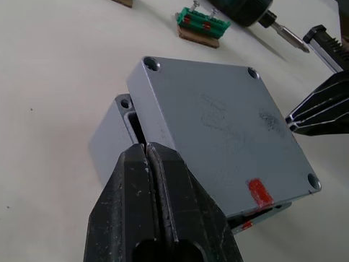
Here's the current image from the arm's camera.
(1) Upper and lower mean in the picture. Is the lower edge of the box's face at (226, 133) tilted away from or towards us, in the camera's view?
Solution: towards us
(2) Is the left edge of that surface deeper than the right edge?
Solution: nope
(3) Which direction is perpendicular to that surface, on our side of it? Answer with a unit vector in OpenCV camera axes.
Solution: x=0.54, y=-0.47, z=-0.70
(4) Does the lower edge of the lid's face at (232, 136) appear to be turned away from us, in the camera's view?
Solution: nope
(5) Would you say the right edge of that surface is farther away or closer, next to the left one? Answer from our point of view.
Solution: farther away
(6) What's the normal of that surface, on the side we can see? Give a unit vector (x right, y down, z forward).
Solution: x=0.54, y=-0.47, z=-0.70
